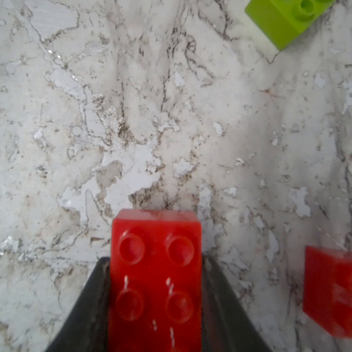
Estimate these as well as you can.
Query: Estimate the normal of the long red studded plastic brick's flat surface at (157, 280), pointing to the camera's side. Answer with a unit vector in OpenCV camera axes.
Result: (0.09, 0.02, -1.00)
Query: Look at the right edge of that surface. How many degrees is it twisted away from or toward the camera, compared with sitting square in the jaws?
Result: toward the camera by 1°
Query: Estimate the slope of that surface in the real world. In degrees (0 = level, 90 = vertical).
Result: 5°
